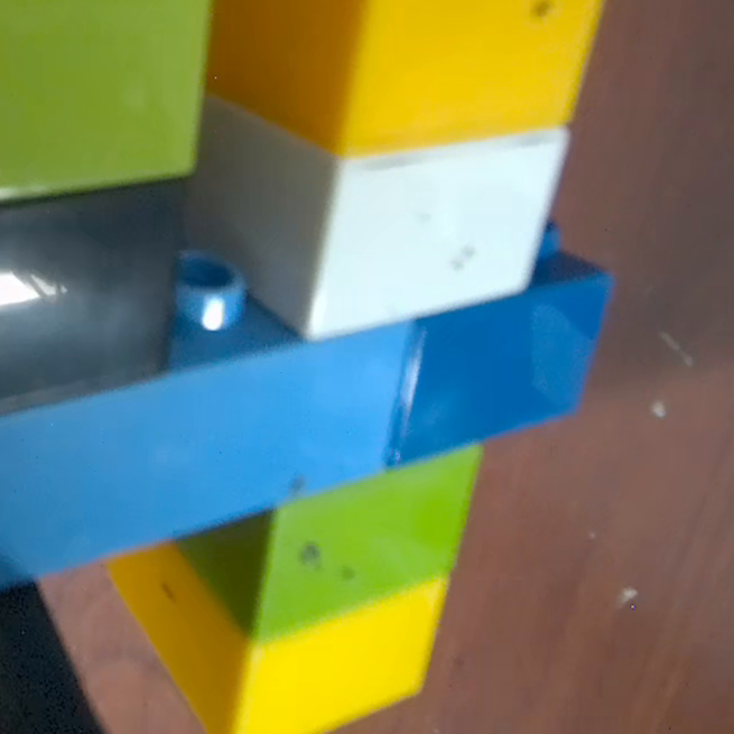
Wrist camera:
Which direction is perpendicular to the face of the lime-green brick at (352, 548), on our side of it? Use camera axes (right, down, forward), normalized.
x=0.68, y=0.46, z=-0.57
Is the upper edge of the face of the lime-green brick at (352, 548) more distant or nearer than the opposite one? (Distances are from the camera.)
nearer
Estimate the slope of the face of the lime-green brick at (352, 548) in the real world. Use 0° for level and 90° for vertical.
4°
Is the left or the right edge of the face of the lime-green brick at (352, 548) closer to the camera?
left
